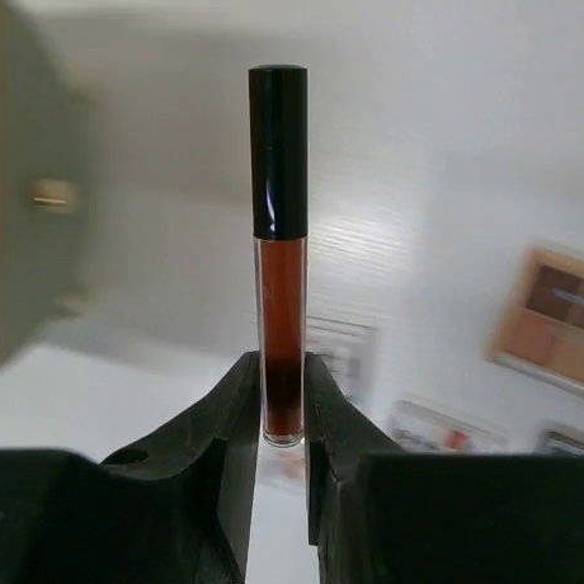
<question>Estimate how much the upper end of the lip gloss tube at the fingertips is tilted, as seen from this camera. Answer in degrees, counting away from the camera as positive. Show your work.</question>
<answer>Ends: upper (x=276, y=65); lower (x=286, y=446)
Axis, lower to upper (right, down, forward): [-0.02, -0.92, -0.38]
Result: -22</answer>
